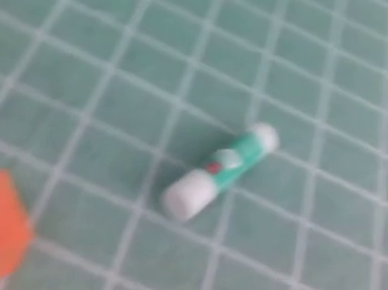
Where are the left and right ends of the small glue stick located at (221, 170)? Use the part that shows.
(167, 212) and (273, 128)
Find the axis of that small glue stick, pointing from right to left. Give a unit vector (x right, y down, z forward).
x=-0.63, y=0.45, z=-0.63
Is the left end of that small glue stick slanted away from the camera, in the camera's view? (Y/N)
N
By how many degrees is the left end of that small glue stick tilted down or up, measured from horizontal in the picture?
38° down
